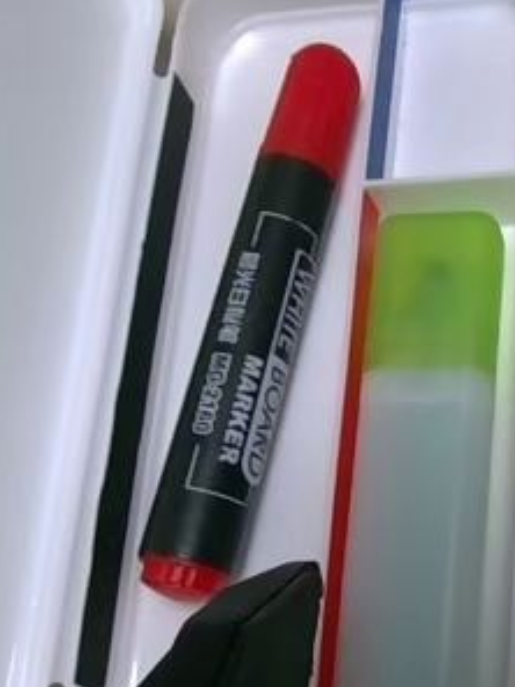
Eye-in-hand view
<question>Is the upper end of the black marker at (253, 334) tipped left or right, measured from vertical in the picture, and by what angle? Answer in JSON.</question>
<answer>{"direction": "right", "degrees": 16}</answer>
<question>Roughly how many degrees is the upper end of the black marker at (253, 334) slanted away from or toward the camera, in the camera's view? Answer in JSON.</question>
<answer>{"direction": "away", "degrees": 25}</answer>
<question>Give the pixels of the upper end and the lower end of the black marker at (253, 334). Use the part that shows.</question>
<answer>(333, 48) and (180, 599)</answer>
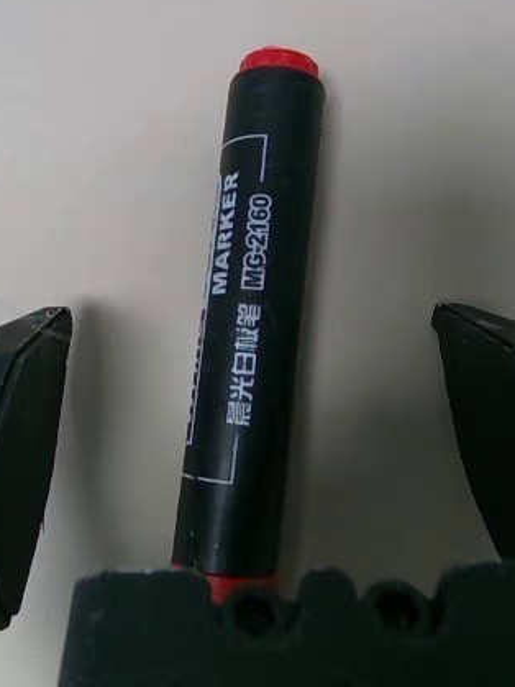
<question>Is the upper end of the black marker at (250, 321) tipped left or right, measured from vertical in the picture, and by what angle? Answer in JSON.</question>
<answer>{"direction": "right", "degrees": 6}</answer>
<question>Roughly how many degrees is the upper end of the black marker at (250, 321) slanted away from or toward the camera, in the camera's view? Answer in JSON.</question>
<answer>{"direction": "away", "degrees": 9}</answer>
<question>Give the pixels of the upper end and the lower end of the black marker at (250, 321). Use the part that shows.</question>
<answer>(277, 48) and (222, 601)</answer>
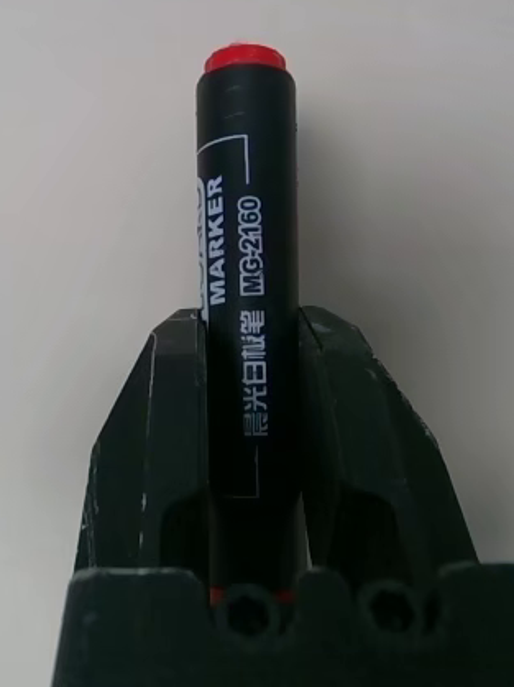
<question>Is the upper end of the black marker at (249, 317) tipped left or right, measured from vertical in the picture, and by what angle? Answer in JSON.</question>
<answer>{"direction": "left", "degrees": 1}</answer>
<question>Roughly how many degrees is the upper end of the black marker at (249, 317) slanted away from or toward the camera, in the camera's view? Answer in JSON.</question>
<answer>{"direction": "away", "degrees": 5}</answer>
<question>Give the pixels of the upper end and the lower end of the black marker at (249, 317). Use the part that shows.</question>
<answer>(242, 44) and (254, 598)</answer>
